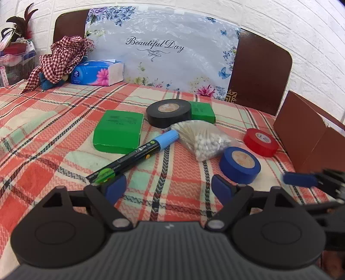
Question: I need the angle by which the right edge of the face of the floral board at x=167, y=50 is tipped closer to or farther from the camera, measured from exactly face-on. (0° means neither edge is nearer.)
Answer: 5° closer

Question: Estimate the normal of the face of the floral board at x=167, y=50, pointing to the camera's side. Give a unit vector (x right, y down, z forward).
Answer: x=-0.06, y=0.50, z=-0.87

